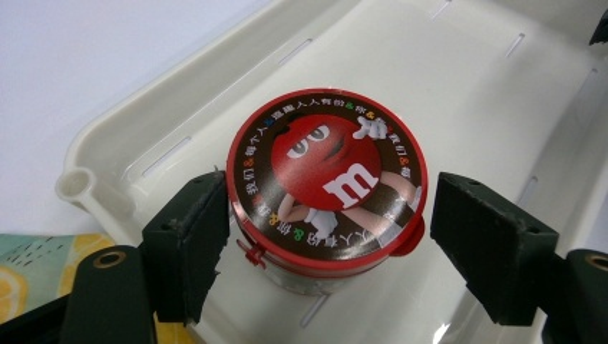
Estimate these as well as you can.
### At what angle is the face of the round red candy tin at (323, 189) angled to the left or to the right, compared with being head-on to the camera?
to the right by 5°

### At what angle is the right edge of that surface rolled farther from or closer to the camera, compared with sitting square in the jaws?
farther from the camera by 1°

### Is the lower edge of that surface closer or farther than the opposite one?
closer

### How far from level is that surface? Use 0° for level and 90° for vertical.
1°

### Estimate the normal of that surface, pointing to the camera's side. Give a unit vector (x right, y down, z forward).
[0.02, -0.45, -0.89]

